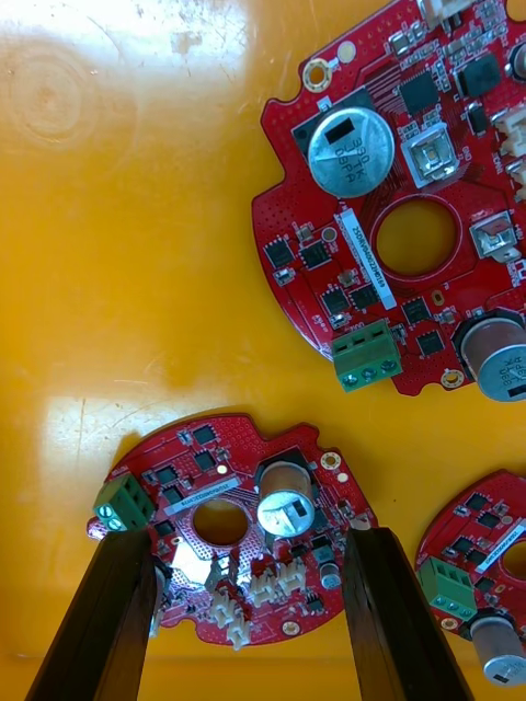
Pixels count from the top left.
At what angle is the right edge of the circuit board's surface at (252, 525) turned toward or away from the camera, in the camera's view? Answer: Toward by 6°
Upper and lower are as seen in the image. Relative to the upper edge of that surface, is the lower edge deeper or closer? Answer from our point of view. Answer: Deeper
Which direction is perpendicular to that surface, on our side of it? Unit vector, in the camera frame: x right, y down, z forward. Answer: x=-0.06, y=0.30, z=-0.95
